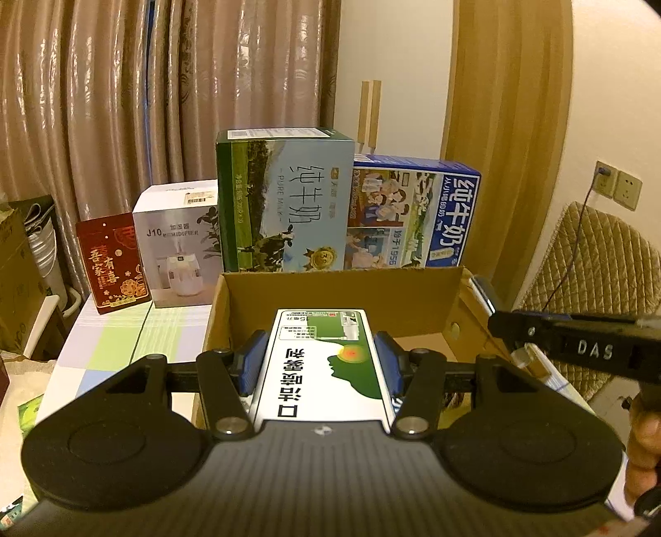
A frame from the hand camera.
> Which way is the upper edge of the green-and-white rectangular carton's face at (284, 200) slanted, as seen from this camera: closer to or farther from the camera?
closer
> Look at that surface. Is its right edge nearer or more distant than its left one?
more distant
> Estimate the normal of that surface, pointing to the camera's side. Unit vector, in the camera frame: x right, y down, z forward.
x=0.31, y=0.54, z=-0.78
